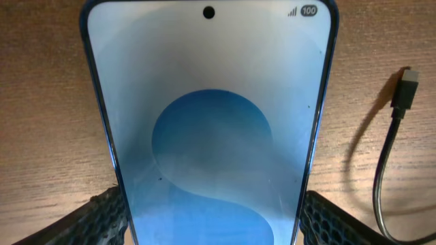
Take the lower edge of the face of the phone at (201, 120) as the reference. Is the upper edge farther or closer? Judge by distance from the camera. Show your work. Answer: Normal (right, down, forward): x=0.01, y=0.39, z=-0.92
Result: Closer
